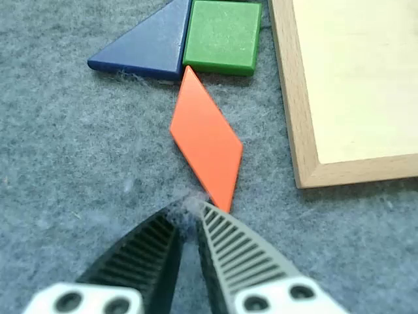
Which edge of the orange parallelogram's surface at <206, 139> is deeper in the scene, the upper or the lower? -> upper
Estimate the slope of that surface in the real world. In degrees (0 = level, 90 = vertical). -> 2°
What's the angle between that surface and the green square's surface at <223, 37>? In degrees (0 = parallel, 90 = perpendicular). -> 0°
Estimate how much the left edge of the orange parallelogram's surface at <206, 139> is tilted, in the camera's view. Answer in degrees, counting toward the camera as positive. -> -3
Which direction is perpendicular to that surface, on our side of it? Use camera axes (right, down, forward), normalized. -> [-0.04, -0.16, -0.99]
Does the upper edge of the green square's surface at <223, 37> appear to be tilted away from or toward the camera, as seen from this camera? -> away
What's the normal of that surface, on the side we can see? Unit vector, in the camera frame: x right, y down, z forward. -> [-0.03, -0.16, -0.99]
